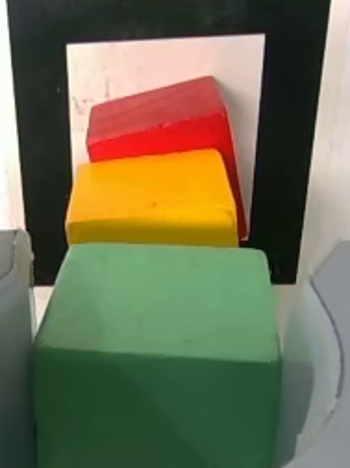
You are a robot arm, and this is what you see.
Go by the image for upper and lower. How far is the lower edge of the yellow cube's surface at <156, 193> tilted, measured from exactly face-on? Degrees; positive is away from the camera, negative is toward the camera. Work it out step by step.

Normal (right, down, forward): x=-0.07, y=-0.88, z=-0.48
Result: -65

